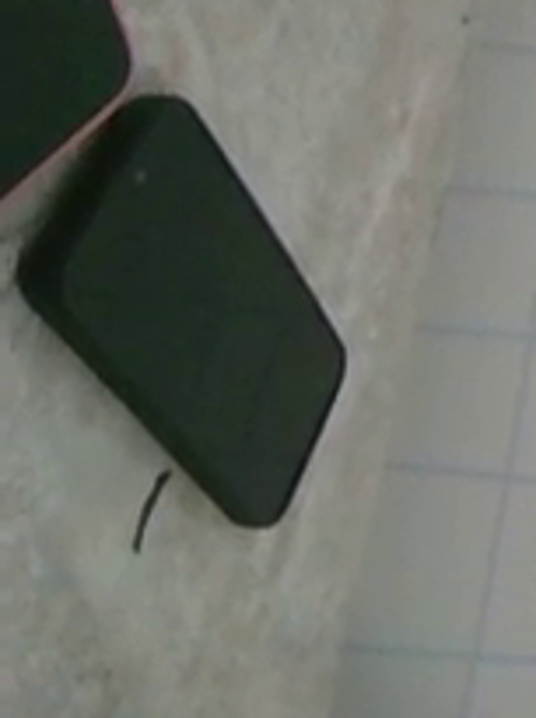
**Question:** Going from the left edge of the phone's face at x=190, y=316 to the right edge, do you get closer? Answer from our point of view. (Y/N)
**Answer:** N

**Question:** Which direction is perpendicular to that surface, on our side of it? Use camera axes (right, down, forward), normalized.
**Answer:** [0.87, 0.12, -0.48]

